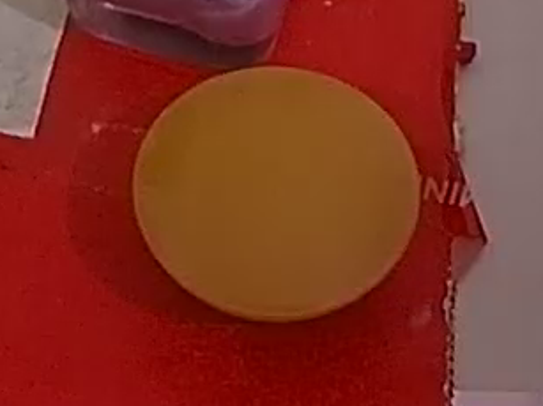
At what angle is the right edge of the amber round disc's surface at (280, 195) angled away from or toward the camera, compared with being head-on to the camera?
Away from the camera by 2 degrees
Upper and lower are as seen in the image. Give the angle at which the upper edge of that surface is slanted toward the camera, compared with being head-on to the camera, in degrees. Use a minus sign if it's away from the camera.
-20
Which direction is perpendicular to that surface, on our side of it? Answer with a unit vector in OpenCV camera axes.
x=0.02, y=-0.33, z=-0.94
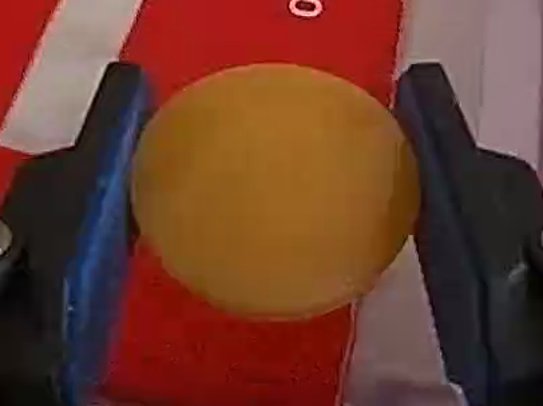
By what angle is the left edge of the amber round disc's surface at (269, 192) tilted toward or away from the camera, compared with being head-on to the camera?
Away from the camera by 1 degree
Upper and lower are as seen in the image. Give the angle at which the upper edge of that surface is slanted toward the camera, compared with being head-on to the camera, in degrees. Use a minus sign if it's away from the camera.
-18
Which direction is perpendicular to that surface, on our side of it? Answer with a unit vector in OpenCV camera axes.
x=-0.02, y=-0.29, z=-0.96
